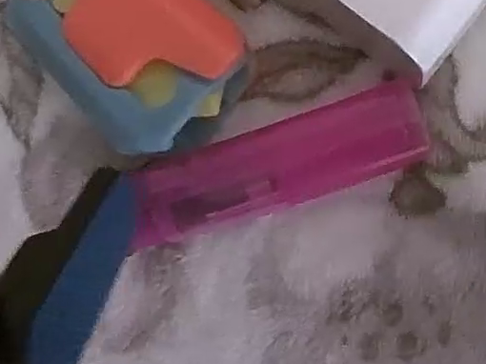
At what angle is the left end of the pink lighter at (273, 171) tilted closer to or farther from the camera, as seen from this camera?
farther from the camera by 10°
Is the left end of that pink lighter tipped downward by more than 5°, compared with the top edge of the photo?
yes
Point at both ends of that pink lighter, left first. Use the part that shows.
(120, 218) and (424, 118)
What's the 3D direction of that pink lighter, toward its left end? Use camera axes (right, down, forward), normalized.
(-0.93, 0.31, 0.21)
